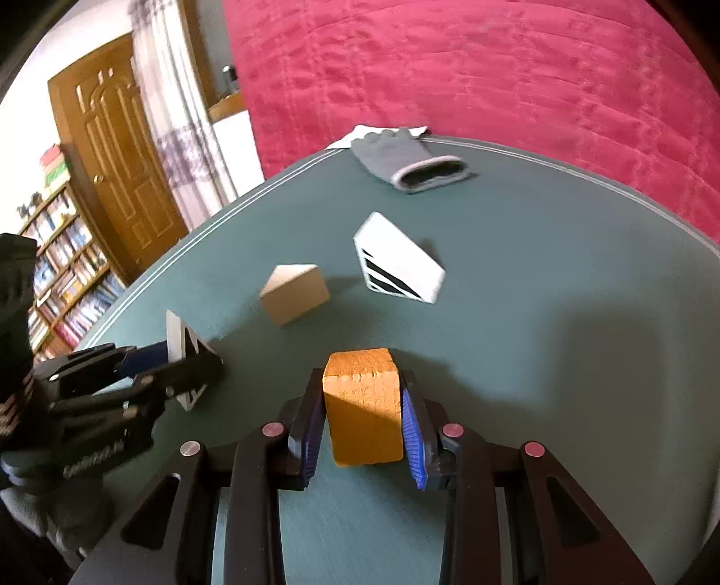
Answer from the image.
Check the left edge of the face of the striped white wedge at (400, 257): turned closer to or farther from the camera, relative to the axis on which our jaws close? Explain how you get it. Normal (right, down, forward): x=0.46, y=-0.31, z=-0.83
Line between the fingertips: x=1.00, y=0.00, z=0.00
Result: Closer to the camera
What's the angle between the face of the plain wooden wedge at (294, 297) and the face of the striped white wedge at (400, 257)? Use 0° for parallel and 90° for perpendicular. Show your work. Normal (right, down, forward): x=0.48, y=0.58, z=-0.66
Other normal: x=0.46, y=-0.31, z=-0.83
Result: 54°
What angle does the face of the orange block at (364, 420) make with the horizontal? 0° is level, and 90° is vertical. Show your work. Normal (right, down, forward): x=-0.02, y=0.01, z=-1.00
Up: x=-0.19, y=-0.68, z=-0.71
Result: 45°
